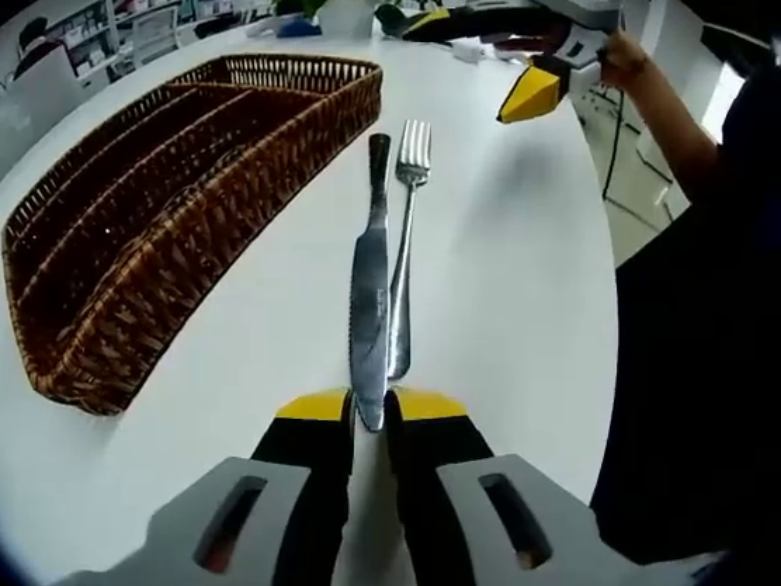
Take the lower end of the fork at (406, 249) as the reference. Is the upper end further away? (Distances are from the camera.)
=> yes
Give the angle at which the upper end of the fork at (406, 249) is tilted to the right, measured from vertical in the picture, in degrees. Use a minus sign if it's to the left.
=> 5
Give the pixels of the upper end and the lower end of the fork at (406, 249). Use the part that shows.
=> (415, 120) and (391, 378)
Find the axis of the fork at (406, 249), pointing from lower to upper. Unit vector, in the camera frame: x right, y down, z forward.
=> (0.11, -0.85, 0.51)
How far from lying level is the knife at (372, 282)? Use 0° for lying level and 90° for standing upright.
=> 0°
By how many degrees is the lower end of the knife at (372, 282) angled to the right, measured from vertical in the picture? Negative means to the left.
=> -3
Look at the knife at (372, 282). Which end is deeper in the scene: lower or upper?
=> upper
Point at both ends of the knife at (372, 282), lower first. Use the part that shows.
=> (362, 430) and (379, 134)
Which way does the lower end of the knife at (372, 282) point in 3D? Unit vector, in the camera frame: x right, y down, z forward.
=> (-0.02, 0.86, -0.52)
